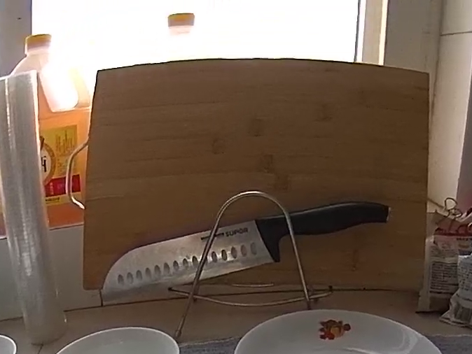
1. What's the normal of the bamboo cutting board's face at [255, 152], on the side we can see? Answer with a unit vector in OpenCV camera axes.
(-0.06, -0.21, -0.98)
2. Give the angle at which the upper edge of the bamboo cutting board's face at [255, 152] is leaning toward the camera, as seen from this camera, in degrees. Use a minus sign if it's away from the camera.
-15
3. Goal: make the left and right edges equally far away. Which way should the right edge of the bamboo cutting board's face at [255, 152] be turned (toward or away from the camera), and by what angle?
Turn it 1° away from the camera.
